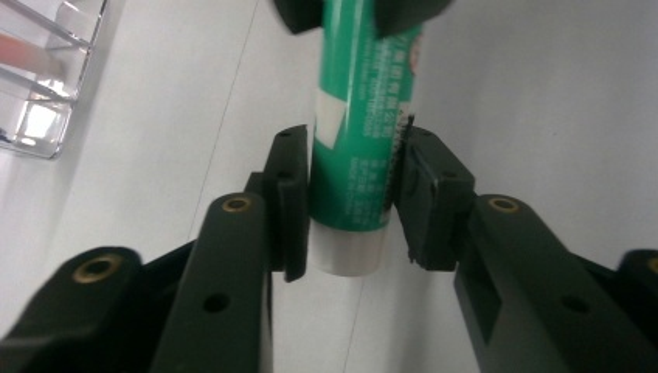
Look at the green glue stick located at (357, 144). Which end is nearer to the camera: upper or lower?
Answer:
The upper end.
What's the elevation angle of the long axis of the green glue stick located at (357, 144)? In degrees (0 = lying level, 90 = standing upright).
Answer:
26 deg.
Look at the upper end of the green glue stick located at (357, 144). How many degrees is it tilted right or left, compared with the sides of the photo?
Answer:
8 deg right.
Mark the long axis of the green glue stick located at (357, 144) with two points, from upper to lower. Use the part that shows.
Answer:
(376, 0) and (339, 274)
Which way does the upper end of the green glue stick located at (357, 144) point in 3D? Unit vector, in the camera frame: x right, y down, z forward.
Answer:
[0.11, -0.94, -0.31]
